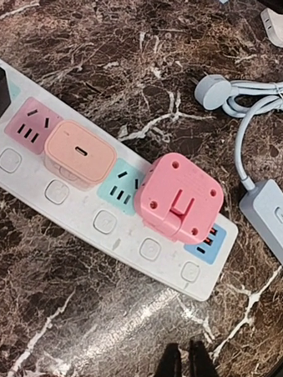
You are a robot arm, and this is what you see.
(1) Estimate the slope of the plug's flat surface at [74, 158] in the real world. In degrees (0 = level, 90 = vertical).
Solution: 1°
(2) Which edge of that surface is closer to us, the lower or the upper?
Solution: lower
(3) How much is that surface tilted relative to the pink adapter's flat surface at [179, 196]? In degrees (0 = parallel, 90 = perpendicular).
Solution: 1°
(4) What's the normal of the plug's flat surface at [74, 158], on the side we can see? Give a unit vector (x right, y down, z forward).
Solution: [0.34, -0.13, -0.93]
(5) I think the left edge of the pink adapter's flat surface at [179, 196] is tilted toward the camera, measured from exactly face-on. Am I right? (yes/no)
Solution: yes
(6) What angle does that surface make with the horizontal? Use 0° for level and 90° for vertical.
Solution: 1°
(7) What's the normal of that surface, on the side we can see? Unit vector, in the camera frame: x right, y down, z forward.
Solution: [0.35, -0.12, -0.93]
